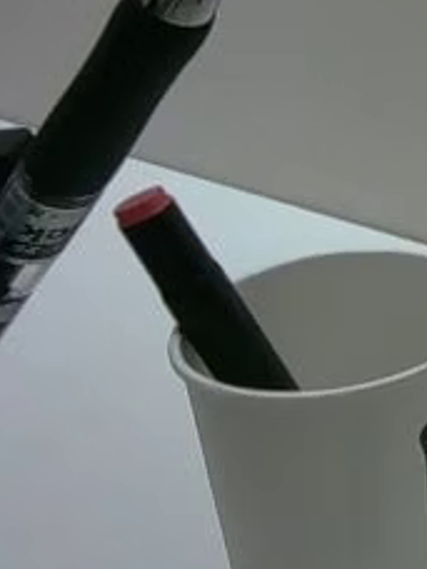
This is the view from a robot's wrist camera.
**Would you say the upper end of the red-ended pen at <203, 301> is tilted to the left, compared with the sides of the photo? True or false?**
true

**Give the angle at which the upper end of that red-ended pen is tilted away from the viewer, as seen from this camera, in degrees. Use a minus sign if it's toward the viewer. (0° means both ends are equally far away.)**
-16

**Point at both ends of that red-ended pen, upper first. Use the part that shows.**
<130, 197> and <274, 402>

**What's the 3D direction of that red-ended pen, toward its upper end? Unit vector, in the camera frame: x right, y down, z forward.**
[-0.53, -0.81, -0.26]

